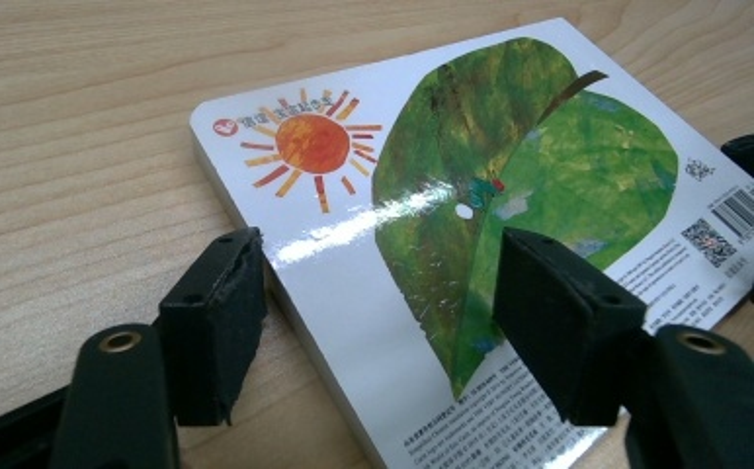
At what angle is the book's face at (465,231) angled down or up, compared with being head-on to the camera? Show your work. Normal (right, down, forward): x=0.26, y=-0.48, z=-0.84
Result: 33 degrees up
